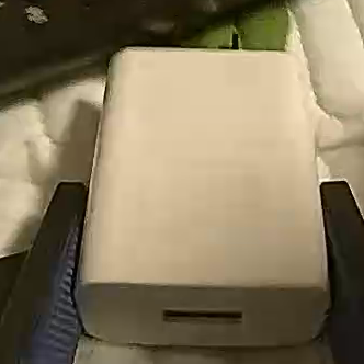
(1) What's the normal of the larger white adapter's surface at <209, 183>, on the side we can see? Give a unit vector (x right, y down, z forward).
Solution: [-0.01, -0.60, -0.80]
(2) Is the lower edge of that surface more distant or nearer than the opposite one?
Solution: Nearer.
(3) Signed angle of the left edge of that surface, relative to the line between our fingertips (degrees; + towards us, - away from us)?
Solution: 0
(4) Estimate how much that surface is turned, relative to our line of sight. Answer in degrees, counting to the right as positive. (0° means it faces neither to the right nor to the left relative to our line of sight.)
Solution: 2
